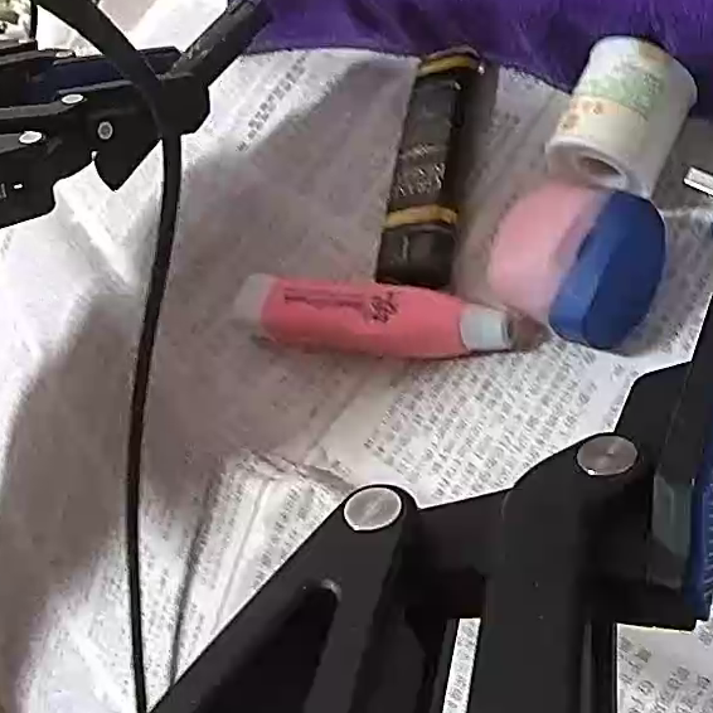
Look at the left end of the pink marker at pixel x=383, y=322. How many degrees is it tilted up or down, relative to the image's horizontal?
up by 5 degrees

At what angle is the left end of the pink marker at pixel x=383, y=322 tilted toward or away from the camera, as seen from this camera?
away by 37 degrees

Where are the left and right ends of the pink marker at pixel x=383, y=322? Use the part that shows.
x=231, y=307 and x=537, y=331

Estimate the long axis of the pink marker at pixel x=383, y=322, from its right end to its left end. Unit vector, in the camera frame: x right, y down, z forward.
x=-0.80, y=-0.05, z=0.60

